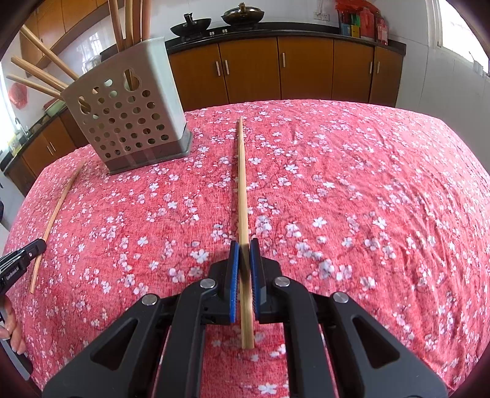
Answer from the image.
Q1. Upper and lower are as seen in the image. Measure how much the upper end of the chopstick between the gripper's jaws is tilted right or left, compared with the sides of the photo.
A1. left by 2°

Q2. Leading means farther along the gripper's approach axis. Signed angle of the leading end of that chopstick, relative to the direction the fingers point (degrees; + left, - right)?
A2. 2

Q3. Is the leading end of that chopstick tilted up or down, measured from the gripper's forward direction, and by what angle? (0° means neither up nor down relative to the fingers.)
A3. up by 35°

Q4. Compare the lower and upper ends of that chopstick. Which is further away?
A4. upper

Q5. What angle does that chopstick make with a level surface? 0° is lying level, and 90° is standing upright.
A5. 1°

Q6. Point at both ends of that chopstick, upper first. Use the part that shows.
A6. (240, 116) and (247, 349)

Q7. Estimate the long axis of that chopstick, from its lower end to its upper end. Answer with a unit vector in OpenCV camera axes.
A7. x=-0.03, y=-0.77, z=0.64

